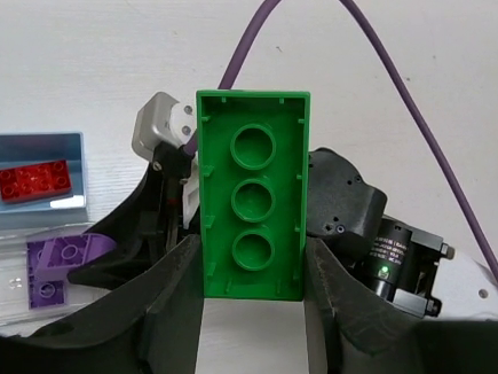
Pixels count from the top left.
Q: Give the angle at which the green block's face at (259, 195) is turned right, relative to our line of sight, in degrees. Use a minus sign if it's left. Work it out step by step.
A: Normal (right, down, forward): x=-0.05, y=0.21, z=-0.98
Result: -2
